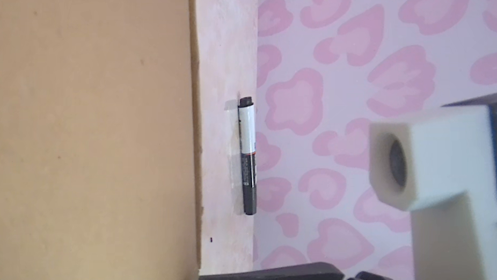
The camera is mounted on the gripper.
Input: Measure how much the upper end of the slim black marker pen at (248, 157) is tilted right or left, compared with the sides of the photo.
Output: left by 2 degrees
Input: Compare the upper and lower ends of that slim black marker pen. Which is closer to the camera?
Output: the upper end
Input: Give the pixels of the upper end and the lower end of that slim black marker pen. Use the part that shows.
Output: (245, 96) and (250, 215)
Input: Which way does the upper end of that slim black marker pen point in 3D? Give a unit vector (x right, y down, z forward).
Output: (-0.09, -0.97, -0.25)
